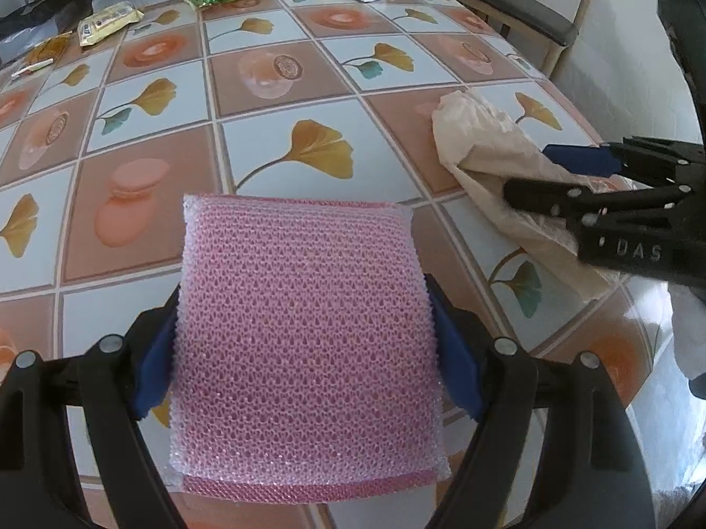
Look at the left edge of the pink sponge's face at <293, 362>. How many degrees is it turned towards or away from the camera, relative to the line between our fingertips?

Towards the camera by 5°

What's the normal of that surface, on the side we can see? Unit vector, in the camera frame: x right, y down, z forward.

[0.23, -0.41, -0.88]

